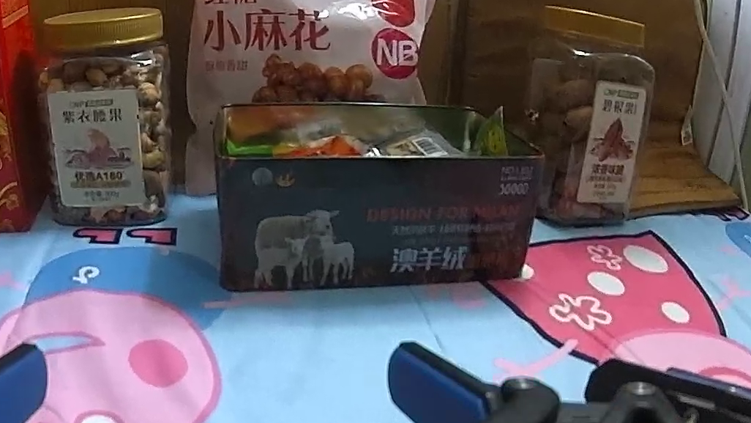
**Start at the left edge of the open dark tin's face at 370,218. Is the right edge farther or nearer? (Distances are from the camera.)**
farther

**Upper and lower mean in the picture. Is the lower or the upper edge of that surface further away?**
lower

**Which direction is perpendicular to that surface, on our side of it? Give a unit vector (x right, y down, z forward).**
(0.25, 0.41, -0.88)

